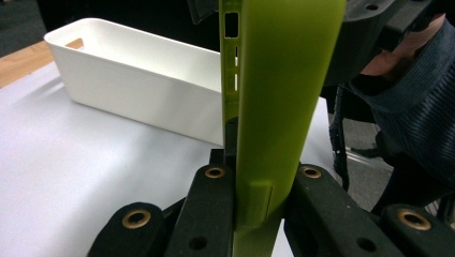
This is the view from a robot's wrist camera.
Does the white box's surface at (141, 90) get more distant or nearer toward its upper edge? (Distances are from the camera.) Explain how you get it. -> Normal (right, down, forward): [-0.21, 0.67, -0.71]
Result: nearer
